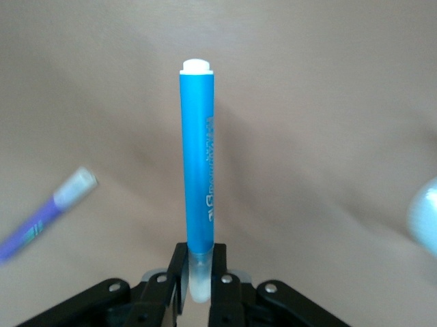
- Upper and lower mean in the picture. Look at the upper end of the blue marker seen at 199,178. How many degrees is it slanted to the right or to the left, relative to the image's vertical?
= 2° left
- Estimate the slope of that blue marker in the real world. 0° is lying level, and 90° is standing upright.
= 8°
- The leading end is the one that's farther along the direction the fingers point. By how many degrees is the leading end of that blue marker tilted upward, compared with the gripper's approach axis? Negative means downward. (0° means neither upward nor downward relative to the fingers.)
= -73
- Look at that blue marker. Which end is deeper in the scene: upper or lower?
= Lower
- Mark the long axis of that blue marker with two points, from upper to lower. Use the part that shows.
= 195,59 and 202,302
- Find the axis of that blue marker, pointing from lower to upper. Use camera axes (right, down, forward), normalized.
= (0.01, -0.92, -0.40)
